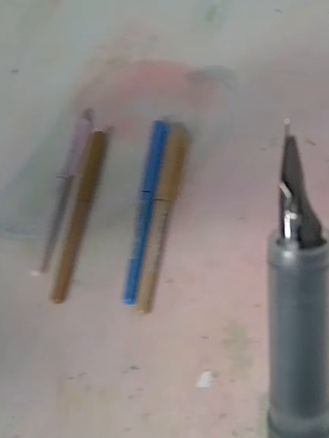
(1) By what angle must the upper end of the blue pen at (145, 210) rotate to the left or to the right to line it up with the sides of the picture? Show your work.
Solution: Ends: upper (160, 119); lower (128, 304)
Result: turn it 10 degrees left
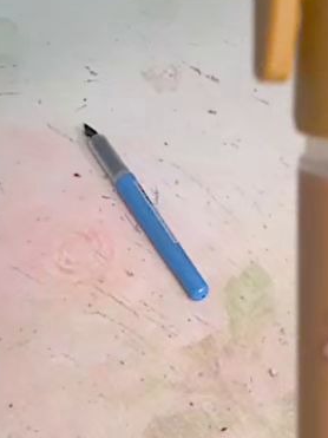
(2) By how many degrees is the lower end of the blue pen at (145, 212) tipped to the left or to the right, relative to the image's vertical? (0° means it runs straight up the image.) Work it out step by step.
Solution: Ends: lower (203, 299); upper (84, 124)
Result: 34 degrees right
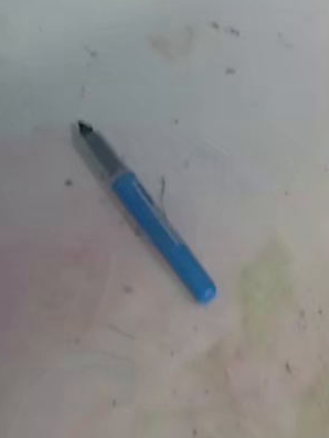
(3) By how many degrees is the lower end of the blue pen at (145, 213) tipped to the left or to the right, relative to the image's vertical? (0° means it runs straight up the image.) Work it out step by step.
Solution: Ends: lower (211, 300); upper (78, 123)
Result: 37 degrees right
